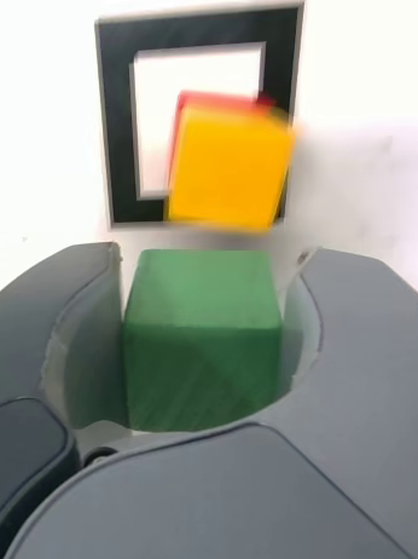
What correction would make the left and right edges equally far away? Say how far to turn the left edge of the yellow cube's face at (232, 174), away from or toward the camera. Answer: Turn it away from the camera by 4°.
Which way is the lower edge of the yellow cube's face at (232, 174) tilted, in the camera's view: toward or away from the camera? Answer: Away from the camera.
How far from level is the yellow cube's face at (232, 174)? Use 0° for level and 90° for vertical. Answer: 5°.
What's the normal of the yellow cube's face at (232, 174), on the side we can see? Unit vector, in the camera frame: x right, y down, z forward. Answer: [0.03, 0.39, -0.92]
